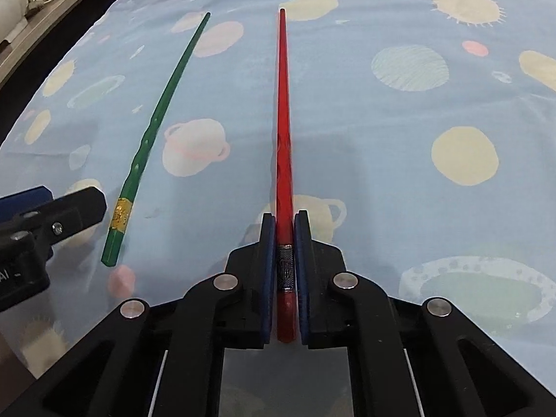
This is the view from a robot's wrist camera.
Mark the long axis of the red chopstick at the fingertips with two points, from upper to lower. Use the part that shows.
<282, 9> and <286, 342>
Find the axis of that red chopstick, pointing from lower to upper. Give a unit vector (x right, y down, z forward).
[0.00, -0.87, 0.49]
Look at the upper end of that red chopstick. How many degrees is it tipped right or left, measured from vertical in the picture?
1° left.
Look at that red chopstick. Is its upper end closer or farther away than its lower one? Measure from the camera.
Farther away.
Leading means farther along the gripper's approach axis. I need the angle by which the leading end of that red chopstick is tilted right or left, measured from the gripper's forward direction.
1° left.
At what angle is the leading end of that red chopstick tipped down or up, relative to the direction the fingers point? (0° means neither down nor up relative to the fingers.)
35° up.
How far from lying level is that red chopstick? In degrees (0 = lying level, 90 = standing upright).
4°.
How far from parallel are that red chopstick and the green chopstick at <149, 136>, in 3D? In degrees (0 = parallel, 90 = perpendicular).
6°.
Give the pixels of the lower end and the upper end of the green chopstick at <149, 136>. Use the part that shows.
<107, 266> and <209, 13>
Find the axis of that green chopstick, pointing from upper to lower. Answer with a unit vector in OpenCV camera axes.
[-0.08, 0.90, -0.42]
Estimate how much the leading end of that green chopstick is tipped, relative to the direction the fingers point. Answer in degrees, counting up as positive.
39
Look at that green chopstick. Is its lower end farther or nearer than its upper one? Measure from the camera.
Nearer.
